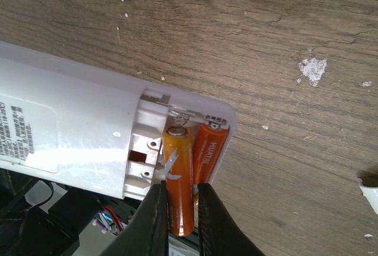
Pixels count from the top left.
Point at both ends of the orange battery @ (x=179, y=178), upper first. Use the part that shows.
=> (x=175, y=126) and (x=183, y=236)
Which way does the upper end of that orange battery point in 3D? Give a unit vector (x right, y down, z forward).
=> (-0.04, -0.92, -0.38)
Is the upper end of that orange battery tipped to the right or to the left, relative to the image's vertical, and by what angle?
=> to the left by 4 degrees
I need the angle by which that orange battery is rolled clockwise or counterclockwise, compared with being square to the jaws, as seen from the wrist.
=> counterclockwise by 2 degrees
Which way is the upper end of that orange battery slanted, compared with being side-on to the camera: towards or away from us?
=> towards us
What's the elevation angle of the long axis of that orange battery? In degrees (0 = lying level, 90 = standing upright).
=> 12 degrees
